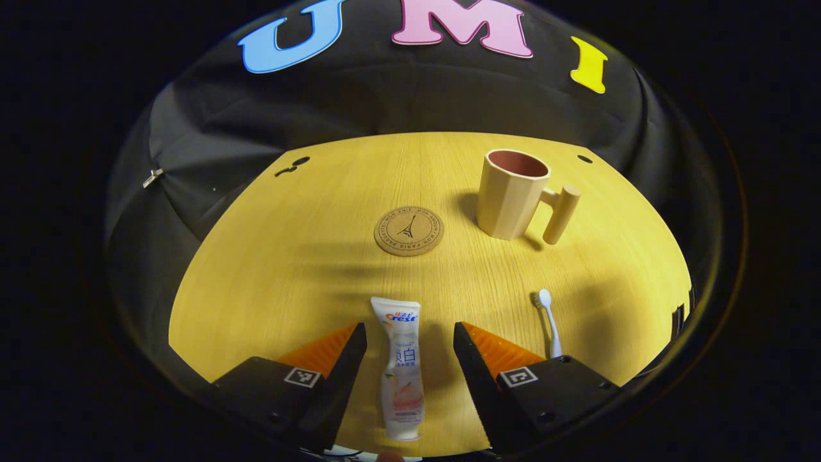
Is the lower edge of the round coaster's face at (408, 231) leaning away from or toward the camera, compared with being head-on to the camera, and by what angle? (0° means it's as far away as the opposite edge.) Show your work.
Normal (right, down, forward): (-0.08, -0.65, -0.75)
Result: toward the camera by 41 degrees
